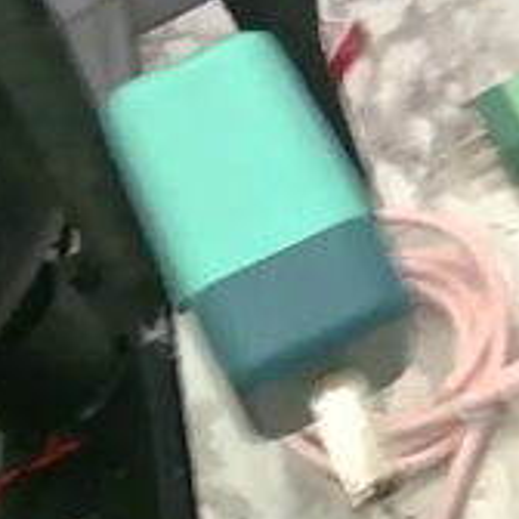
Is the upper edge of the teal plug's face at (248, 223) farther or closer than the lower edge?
Farther.

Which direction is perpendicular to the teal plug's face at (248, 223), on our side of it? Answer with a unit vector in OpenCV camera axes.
[-0.11, -0.33, -0.94]

